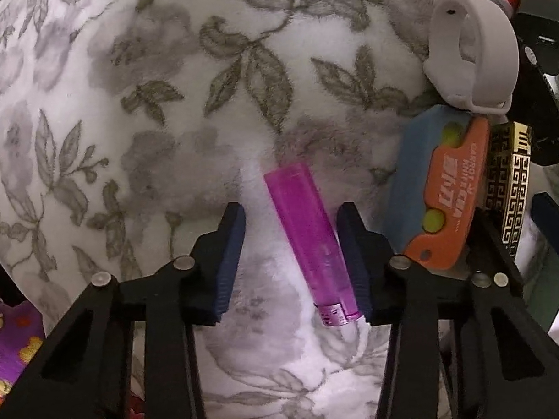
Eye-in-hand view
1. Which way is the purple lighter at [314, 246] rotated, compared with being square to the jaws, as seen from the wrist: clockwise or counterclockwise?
Counterclockwise.
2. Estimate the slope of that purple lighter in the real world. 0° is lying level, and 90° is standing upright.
2°.
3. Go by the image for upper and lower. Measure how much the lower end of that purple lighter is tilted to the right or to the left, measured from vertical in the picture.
To the right by 20°.
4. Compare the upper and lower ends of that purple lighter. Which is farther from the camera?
The lower end.
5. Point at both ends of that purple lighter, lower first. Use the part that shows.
[343, 324] and [286, 166]
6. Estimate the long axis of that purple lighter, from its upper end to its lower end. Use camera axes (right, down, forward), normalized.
x=0.33, y=0.94, z=0.08
